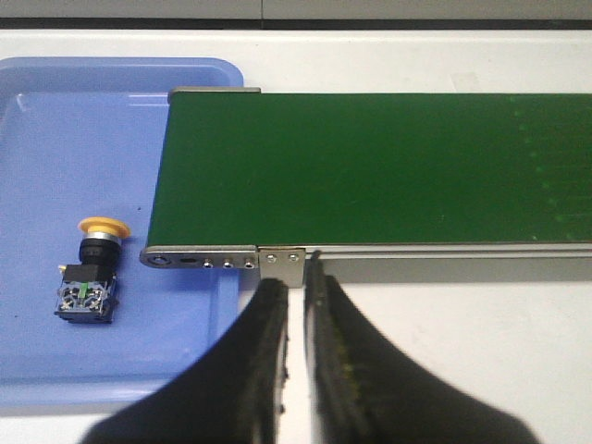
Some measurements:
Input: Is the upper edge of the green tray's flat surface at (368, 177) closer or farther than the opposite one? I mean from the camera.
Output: farther
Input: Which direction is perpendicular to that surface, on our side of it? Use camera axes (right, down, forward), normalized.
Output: (0.03, -0.48, -0.87)
